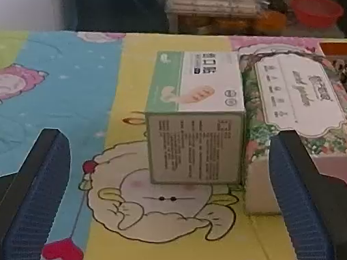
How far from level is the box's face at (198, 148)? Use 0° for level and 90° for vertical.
88 deg
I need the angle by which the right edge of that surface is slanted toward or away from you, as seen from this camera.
Toward me by 1 deg
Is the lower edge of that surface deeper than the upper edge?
Yes
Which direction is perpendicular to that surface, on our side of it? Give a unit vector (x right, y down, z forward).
(-0.06, 0.58, -0.81)
